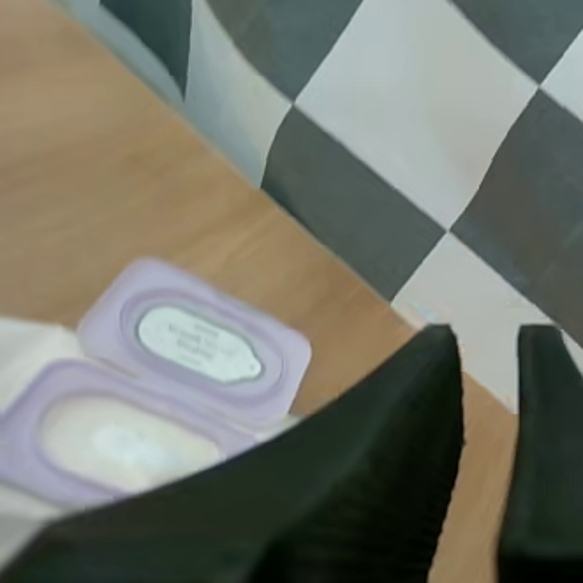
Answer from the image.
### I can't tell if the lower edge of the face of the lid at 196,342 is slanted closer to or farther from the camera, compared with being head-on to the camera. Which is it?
Closer.

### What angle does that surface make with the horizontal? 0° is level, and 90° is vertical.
5°.

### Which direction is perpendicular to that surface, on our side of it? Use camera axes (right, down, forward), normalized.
[0.21, -0.30, -0.93]

